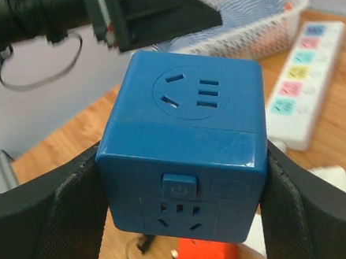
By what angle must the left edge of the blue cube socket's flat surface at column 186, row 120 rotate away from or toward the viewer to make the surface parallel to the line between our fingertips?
Turn it away from the viewer by 3 degrees.
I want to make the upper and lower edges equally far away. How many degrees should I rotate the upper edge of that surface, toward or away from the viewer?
Turn it toward the viewer by 38 degrees.
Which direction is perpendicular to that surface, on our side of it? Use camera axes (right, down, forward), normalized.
(-0.01, -0.60, -0.80)
